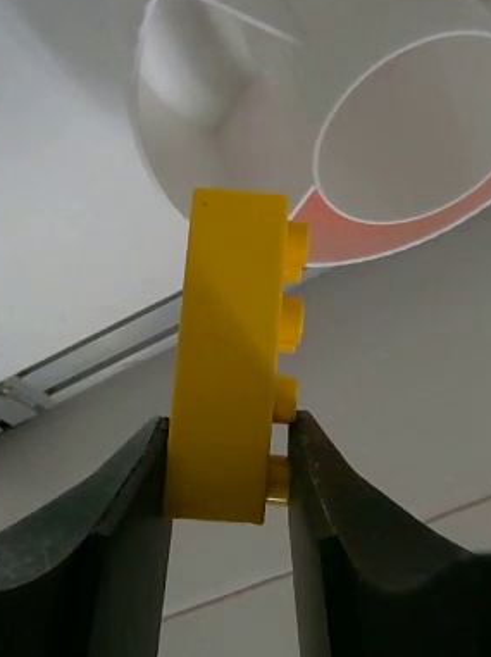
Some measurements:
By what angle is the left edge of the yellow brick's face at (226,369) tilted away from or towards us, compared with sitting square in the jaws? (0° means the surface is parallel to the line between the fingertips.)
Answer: 2° towards
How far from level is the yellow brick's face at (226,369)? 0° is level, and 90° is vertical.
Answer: 60°
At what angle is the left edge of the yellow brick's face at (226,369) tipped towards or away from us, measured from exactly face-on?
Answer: 0°
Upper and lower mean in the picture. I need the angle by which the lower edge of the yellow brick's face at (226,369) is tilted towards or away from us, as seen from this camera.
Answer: 3° towards
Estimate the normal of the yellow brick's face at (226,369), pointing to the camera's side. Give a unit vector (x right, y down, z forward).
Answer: (0.02, -0.10, -0.99)
